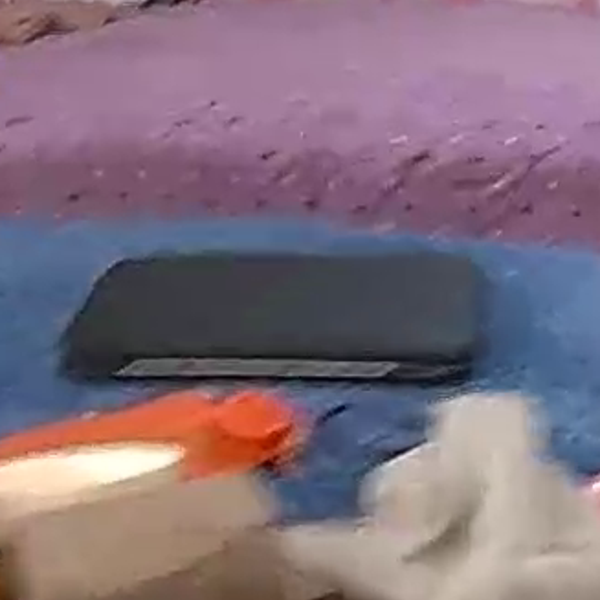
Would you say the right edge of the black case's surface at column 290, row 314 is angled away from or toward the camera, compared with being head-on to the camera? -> Toward
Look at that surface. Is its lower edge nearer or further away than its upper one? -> Nearer
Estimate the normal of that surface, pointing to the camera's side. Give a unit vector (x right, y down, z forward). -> (-0.08, -0.87, -0.49)
